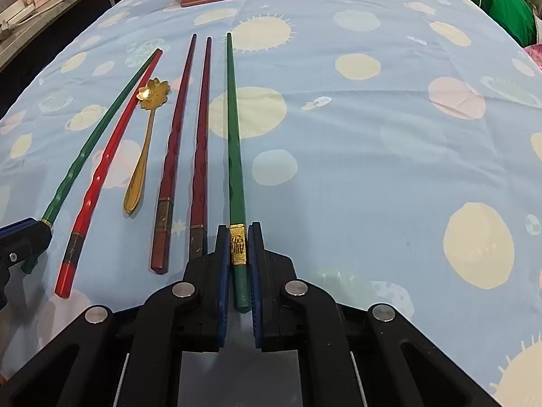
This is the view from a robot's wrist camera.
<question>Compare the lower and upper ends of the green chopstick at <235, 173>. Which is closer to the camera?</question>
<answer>Lower.</answer>
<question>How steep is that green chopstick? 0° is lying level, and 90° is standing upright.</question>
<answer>2 deg.</answer>
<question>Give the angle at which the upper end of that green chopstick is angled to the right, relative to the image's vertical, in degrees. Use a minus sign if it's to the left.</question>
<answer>-3</answer>
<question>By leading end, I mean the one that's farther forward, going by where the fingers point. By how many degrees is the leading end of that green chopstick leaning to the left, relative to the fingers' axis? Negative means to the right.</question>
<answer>3</answer>
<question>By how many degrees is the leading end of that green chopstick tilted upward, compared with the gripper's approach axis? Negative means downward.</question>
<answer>34</answer>
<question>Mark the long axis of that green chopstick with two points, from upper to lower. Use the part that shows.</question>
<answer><229, 33> and <242, 313></answer>
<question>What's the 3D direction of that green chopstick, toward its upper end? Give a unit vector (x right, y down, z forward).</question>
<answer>(-0.11, -0.84, 0.53)</answer>
